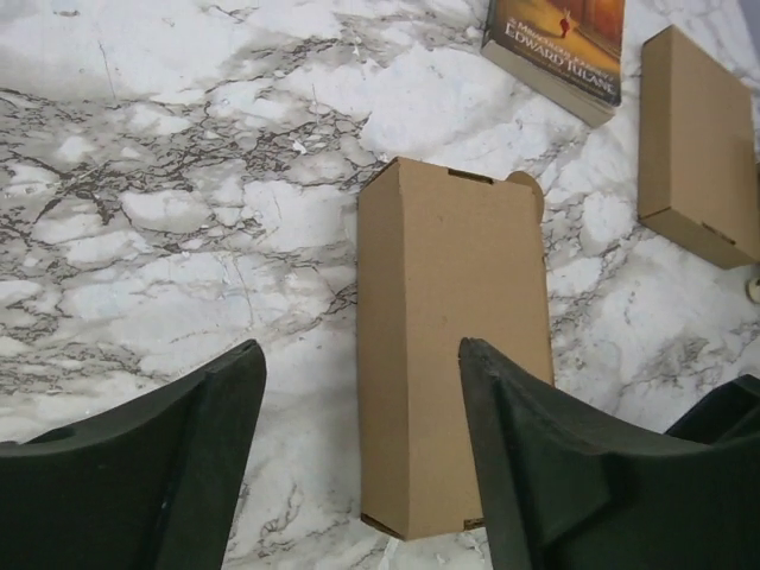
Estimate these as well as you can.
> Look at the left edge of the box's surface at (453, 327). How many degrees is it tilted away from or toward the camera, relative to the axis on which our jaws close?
toward by 25 deg
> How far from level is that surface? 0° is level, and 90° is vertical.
1 deg
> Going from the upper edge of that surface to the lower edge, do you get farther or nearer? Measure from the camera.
nearer
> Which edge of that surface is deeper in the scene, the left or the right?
right
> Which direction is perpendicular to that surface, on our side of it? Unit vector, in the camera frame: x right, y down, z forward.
x=0.43, y=-0.20, z=-0.88
